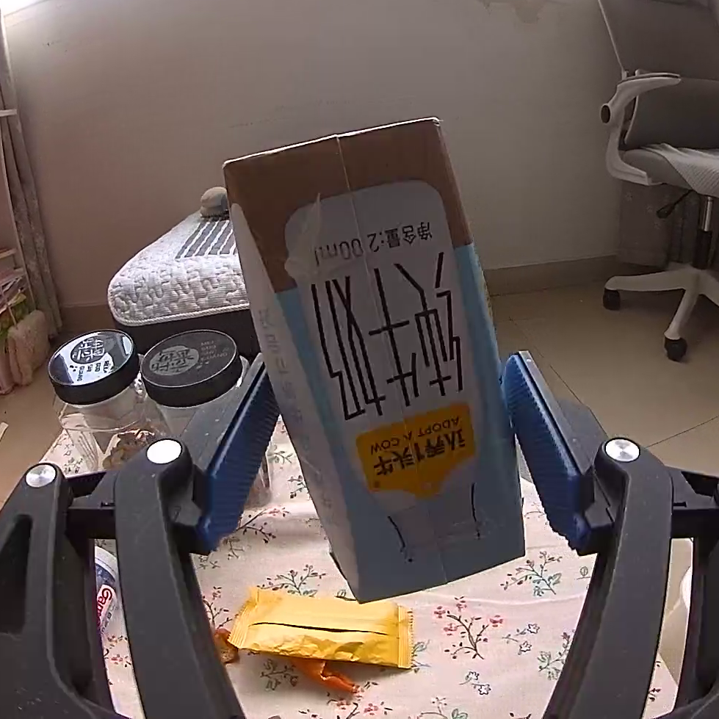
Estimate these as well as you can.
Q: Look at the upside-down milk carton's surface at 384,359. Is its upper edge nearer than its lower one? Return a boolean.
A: True
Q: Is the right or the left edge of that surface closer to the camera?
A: Left.
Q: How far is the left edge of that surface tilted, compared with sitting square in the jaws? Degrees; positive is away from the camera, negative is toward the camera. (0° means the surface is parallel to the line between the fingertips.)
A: -9
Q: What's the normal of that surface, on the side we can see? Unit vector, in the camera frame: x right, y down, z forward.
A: x=0.09, y=0.23, z=-0.97
